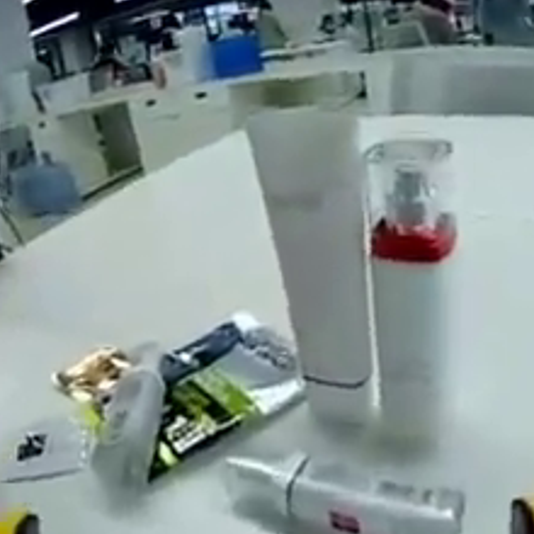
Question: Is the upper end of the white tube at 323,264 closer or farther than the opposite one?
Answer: closer

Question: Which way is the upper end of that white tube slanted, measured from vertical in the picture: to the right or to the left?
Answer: left

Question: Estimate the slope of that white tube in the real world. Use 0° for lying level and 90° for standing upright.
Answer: 87 degrees

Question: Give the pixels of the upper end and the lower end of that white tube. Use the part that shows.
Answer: 298,106 and 344,424

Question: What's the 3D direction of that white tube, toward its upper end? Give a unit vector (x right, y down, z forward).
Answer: x=-0.18, y=-0.91, z=-0.38

